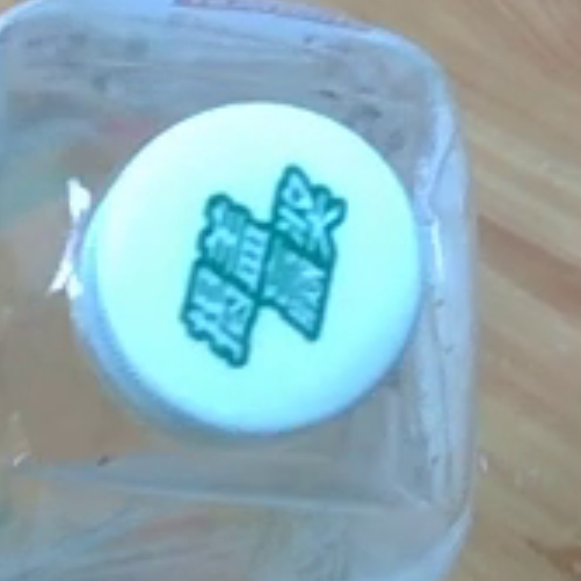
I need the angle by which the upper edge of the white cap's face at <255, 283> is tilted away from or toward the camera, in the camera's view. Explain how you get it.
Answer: Normal (right, down, forward): [0.13, -0.11, -0.99]
Result: Away by 7 degrees
